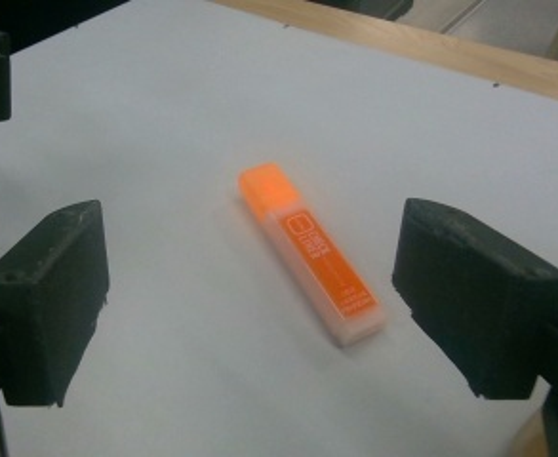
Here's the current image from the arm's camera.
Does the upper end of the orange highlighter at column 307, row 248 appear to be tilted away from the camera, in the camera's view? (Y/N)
Y
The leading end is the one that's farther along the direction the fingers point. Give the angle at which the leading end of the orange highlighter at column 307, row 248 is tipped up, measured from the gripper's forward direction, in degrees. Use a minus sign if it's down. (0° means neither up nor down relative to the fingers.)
30
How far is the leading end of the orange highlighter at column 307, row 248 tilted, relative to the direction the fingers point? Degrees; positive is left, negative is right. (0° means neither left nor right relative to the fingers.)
26
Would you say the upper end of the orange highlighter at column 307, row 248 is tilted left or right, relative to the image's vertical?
Left.
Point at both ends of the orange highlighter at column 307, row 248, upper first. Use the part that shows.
column 249, row 168 and column 368, row 335
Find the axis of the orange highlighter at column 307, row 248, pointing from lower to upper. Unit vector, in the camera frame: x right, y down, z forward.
x=-0.47, y=-0.69, z=0.55
